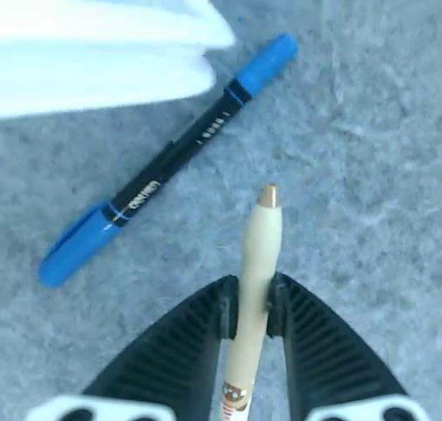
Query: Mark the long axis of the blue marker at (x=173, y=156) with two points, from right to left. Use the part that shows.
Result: (x=294, y=40) and (x=42, y=282)
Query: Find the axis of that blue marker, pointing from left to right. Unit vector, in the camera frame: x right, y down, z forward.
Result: x=0.71, y=-0.66, z=-0.24
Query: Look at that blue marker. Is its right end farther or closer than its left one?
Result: closer
